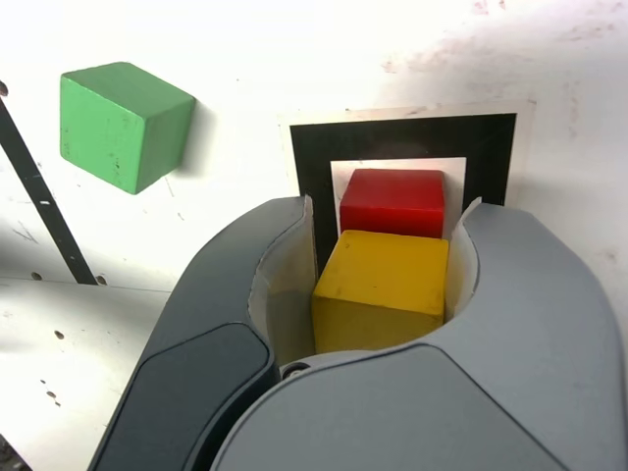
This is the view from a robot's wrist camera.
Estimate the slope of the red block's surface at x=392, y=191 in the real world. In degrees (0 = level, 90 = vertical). 90°
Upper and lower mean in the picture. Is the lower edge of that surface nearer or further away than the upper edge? nearer
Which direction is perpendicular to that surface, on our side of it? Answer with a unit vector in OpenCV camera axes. [-0.08, -0.85, -0.51]
